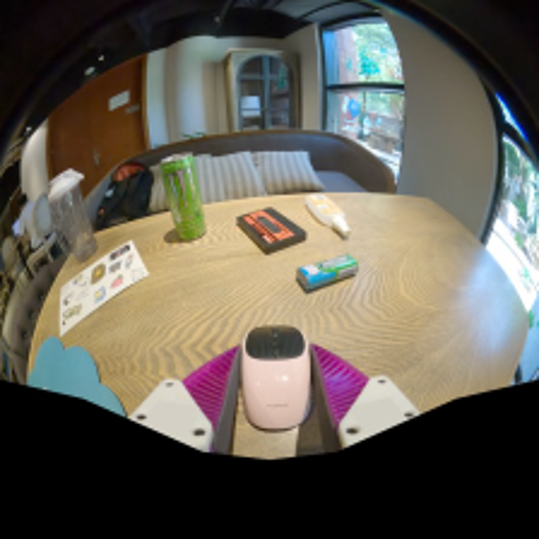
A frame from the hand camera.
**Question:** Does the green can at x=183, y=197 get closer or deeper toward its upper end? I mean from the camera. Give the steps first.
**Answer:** Ends: upper x=175, y=154; lower x=193, y=239
Axis, lower to upper (right, down, forward): x=-0.03, y=-0.75, z=-0.66
Result: closer

